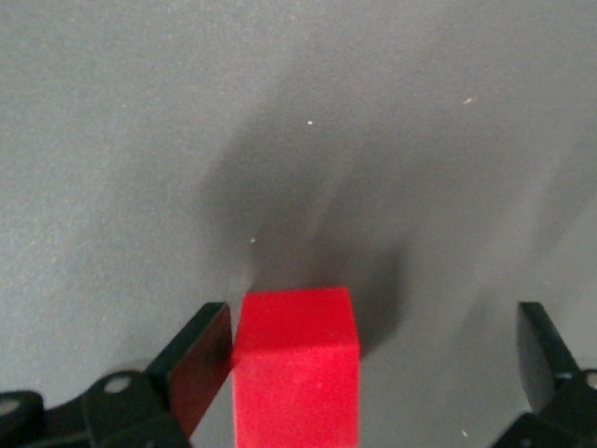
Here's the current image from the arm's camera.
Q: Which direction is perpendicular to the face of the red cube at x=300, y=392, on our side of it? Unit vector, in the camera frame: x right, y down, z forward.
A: (0.00, 0.32, -0.95)
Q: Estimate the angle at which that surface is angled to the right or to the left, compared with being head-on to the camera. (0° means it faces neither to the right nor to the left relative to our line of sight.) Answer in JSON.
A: {"direction": "right", "degrees": 2}
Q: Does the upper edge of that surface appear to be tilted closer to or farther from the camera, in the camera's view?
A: Closer
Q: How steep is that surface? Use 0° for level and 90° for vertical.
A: 1°
